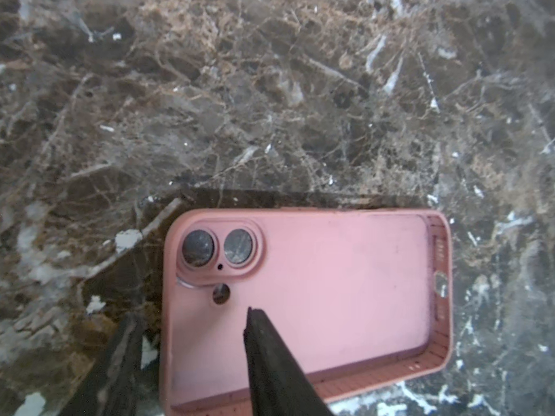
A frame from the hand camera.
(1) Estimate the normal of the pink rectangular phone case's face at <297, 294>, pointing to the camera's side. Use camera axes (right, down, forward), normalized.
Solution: [0.57, 0.08, -0.82]
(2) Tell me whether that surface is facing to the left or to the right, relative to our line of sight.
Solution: To the right.
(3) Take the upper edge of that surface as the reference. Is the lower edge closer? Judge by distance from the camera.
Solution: No.
